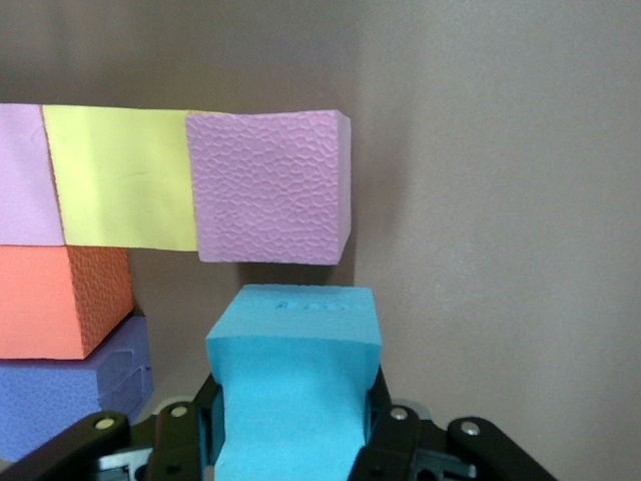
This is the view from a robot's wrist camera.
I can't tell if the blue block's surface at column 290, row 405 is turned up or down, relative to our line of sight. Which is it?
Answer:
Down
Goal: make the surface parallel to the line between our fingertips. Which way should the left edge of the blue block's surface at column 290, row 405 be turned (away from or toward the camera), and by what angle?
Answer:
Turn it toward the camera by 2 degrees
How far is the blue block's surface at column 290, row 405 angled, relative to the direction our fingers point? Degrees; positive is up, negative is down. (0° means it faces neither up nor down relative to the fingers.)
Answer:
-6
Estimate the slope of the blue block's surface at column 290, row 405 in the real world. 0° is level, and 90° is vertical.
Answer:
7 degrees
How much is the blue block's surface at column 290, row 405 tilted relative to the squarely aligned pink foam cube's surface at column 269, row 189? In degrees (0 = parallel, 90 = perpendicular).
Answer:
7 degrees
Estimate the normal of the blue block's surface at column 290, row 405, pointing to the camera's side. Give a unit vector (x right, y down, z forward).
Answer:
x=-0.04, y=0.18, z=-0.98
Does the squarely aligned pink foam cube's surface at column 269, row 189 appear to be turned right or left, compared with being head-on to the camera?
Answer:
Left
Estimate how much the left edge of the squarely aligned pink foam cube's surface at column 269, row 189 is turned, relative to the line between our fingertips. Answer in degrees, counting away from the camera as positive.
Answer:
7
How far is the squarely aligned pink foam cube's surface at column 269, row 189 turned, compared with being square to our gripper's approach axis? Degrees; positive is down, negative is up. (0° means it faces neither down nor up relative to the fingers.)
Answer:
11
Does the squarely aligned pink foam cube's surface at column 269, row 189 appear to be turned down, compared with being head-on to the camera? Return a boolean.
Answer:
True
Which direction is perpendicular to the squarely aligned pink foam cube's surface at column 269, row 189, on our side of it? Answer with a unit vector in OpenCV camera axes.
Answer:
x=-0.13, y=0.26, z=-0.96
